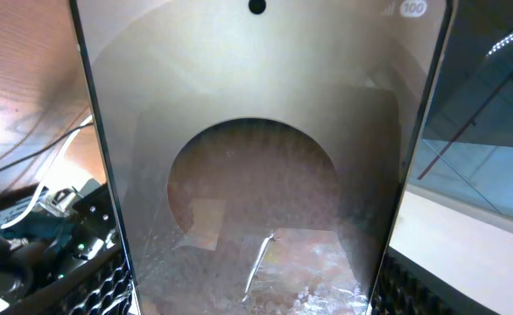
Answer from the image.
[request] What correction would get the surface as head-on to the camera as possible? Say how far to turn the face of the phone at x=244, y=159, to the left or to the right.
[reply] Turn it right by 3°.
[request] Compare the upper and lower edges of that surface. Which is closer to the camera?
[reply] Upper.
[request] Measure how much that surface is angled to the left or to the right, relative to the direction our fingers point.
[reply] Left by 1°.
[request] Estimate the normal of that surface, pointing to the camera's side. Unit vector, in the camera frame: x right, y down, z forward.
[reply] [-0.01, 0.39, -0.92]
